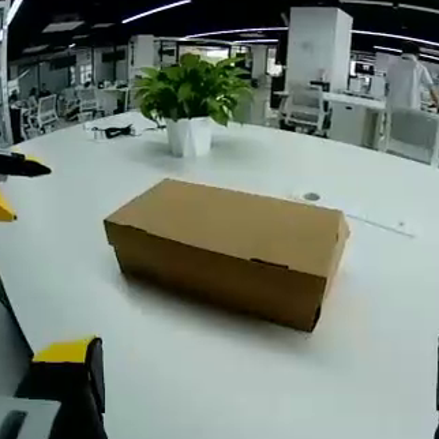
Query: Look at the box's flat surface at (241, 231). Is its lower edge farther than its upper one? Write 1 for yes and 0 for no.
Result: 0
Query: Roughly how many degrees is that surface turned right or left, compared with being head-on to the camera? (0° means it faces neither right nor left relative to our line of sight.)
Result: 0 deg.
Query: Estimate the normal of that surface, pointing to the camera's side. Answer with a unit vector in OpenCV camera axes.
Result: [-0.04, -0.86, -0.51]
